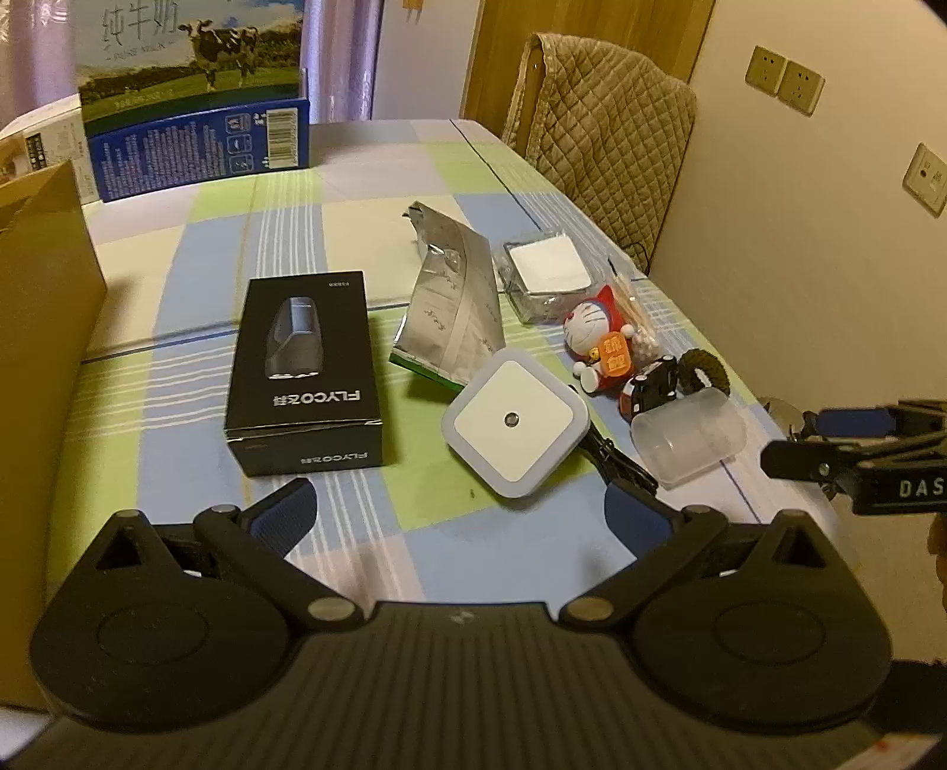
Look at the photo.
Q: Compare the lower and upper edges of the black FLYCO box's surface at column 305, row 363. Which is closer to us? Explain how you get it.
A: Normal (right, down, forward): [0.17, -0.66, -0.73]
Result: Lower
